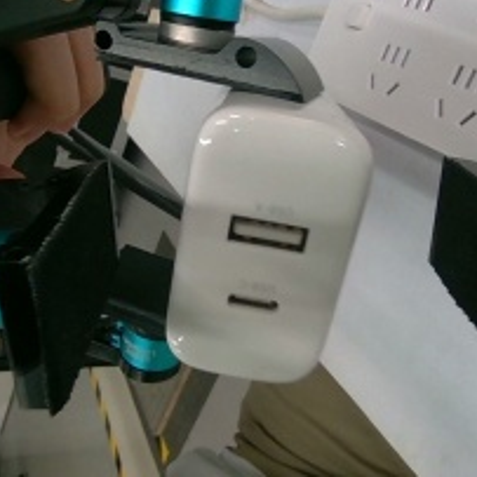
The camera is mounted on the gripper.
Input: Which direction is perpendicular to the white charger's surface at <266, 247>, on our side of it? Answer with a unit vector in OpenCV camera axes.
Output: (-0.11, 0.39, -0.91)
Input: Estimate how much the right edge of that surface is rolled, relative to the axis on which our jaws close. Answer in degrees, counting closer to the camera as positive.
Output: 8
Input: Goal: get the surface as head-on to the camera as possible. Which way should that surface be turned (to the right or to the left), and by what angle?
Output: Turn it right by 4 degrees.
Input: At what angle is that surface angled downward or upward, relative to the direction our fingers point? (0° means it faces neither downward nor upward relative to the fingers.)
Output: 0 degrees.
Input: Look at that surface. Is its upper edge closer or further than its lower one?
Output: Closer.
